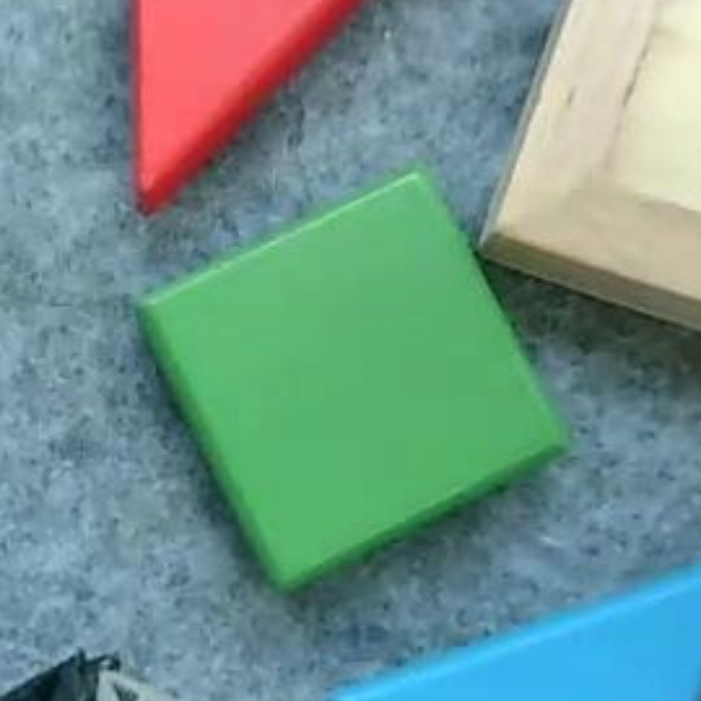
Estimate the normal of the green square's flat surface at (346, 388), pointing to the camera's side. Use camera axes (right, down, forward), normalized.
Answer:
(0.13, -0.21, -0.97)
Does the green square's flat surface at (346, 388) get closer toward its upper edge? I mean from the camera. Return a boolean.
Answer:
False
